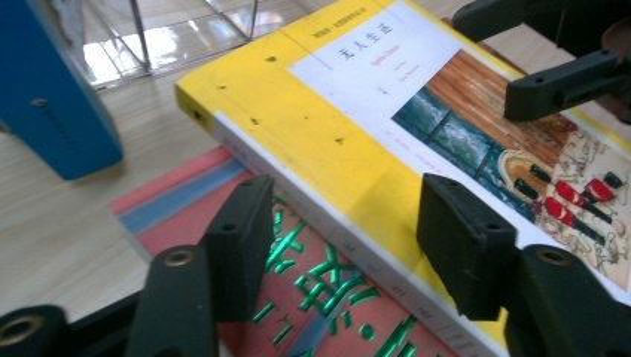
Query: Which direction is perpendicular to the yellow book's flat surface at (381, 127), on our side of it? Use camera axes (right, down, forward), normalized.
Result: (0.23, -0.51, -0.83)
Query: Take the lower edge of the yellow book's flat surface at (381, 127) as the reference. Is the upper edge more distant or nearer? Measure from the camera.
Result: more distant
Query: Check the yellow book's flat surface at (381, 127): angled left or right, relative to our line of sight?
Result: right
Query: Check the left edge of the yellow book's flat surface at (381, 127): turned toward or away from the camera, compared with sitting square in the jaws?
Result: toward
